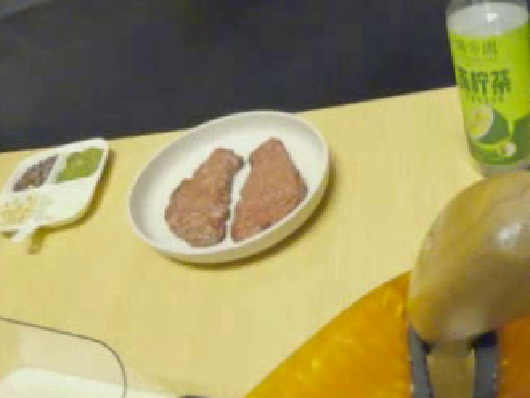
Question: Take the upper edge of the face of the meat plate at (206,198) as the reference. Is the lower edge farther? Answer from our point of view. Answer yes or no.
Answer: No.

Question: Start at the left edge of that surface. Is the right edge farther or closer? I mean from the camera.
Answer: Closer.

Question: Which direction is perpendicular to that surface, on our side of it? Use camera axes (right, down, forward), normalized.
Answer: (-0.37, -0.68, -0.63)

